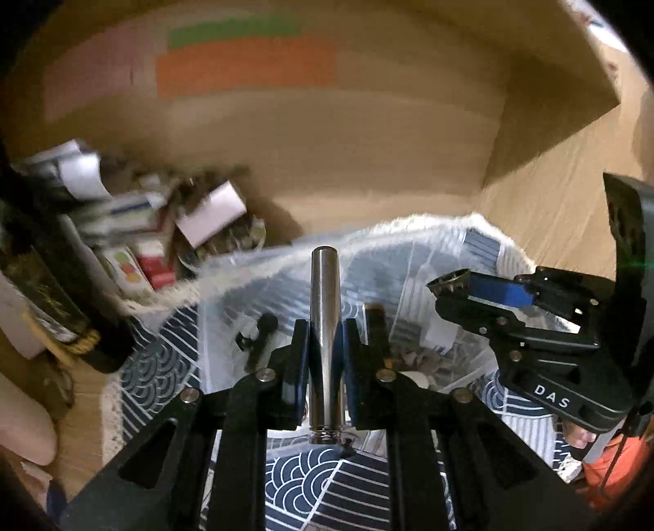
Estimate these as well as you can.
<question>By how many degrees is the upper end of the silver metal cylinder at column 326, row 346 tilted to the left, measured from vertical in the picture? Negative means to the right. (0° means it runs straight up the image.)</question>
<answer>0</answer>
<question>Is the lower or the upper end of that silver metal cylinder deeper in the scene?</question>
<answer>the upper end</answer>
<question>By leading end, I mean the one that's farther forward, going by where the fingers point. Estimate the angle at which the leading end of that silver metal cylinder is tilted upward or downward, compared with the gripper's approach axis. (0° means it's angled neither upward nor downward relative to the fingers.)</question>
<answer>upward by 41 degrees</answer>
